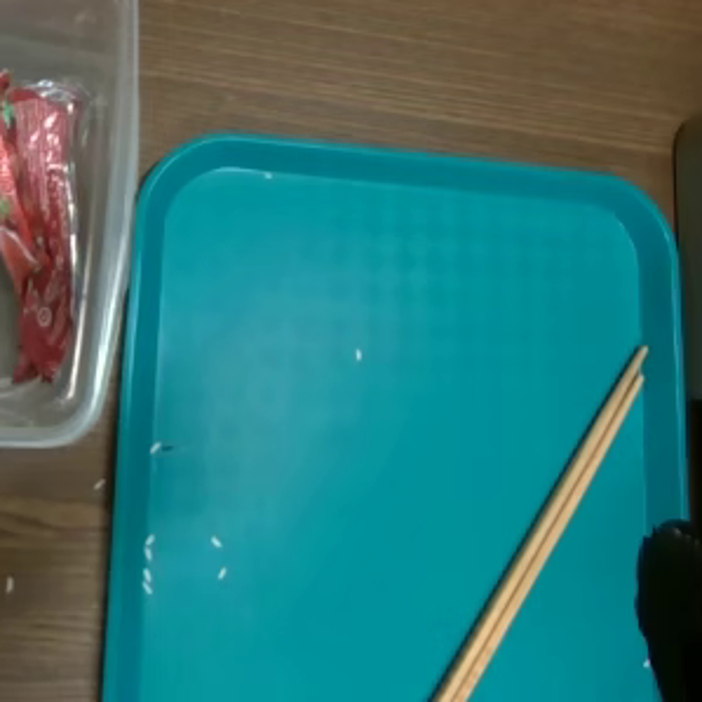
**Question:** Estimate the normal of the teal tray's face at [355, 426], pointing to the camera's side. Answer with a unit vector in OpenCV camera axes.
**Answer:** x=0.31, y=-0.06, z=-0.95

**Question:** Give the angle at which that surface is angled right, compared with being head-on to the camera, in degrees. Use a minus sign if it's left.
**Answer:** 18

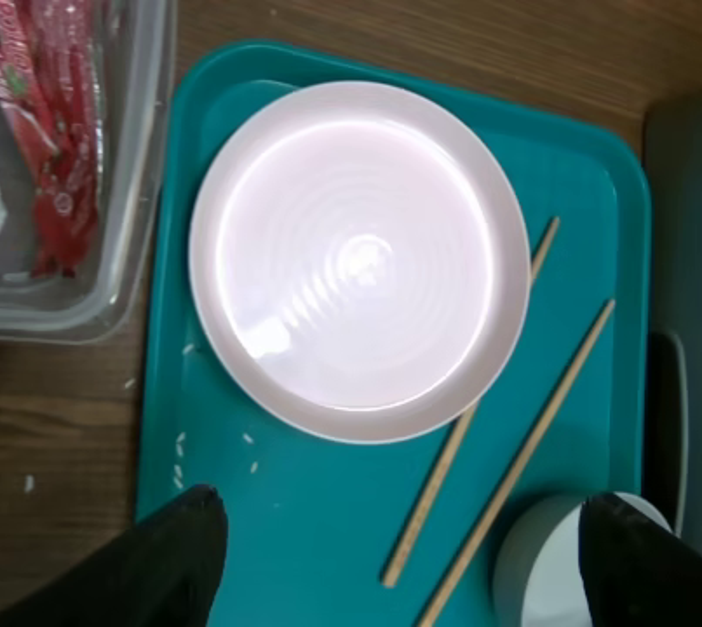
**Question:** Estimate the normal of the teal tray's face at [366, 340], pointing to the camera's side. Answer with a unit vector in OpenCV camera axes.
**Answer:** x=0.33, y=-0.02, z=-0.94

